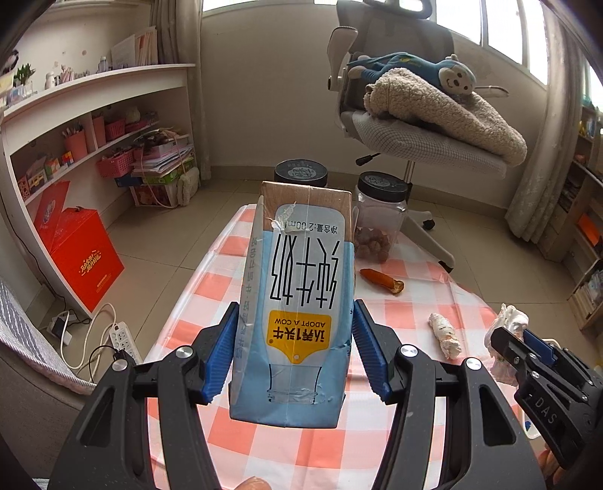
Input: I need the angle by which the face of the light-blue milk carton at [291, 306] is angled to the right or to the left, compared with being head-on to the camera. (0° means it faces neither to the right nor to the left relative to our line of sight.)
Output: 5 degrees right
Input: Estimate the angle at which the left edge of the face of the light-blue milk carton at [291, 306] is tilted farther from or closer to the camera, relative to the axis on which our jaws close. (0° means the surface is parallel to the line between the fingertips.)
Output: 5 degrees closer
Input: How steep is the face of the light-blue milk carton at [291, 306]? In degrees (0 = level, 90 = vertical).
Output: 32 degrees
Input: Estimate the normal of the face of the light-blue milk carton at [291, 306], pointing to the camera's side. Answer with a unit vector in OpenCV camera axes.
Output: (0.12, -0.31, -0.94)
